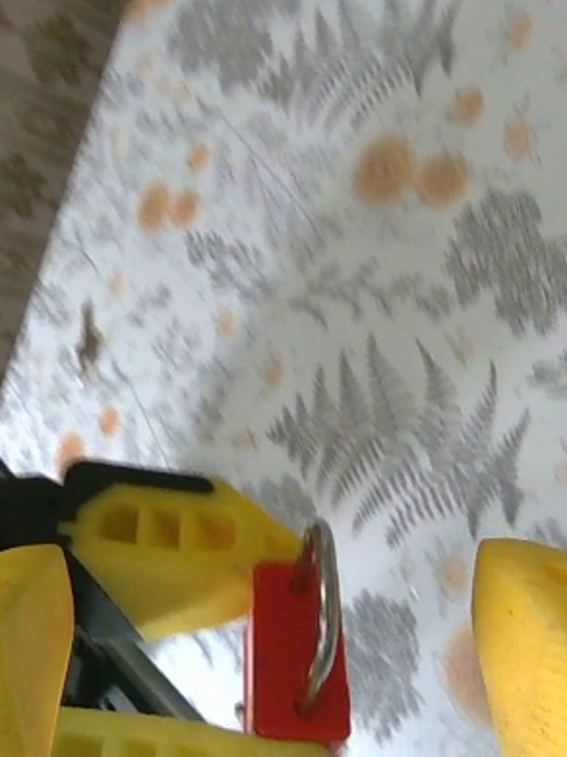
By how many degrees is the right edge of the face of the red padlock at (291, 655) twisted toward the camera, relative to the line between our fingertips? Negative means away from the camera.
-5
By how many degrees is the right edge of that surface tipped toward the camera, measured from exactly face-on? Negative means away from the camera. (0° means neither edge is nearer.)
-6
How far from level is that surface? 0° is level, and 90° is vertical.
54°
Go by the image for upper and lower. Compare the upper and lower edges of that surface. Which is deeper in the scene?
Upper
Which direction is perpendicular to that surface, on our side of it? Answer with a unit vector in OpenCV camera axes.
(0.09, -0.62, -0.78)
